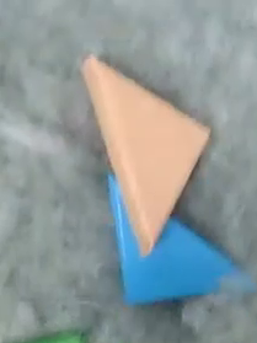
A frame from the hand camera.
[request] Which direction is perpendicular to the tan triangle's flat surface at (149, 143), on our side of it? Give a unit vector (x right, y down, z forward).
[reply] (0.04, -0.03, -1.00)
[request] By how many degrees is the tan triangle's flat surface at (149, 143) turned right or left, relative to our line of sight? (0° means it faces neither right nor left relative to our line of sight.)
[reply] 5 degrees right.
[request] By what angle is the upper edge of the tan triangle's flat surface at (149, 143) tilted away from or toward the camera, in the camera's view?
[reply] 5 degrees away.
